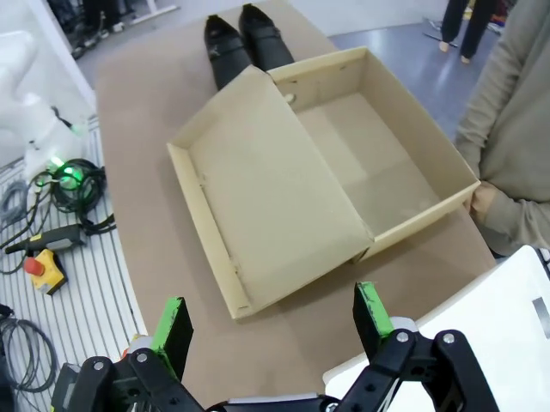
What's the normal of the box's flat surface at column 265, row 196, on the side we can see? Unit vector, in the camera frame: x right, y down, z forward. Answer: (-0.54, -0.11, -0.84)
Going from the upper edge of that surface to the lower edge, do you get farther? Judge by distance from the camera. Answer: No.
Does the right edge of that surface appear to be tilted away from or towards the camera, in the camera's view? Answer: Towards.
